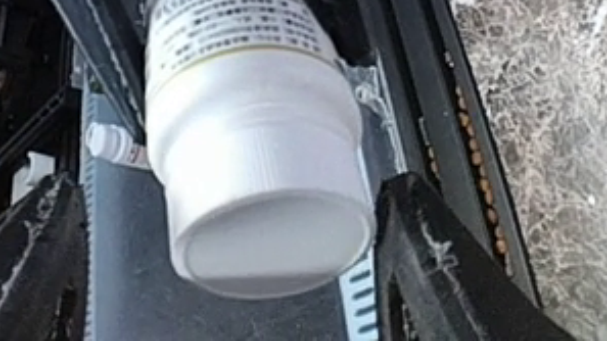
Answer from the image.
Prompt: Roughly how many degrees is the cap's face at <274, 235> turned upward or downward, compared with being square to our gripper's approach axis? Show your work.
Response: Normal (right, down, forward): [0.14, 0.72, -0.68]
Fingers: [-0.08, -0.78, 0.62]
Result: up by 5°

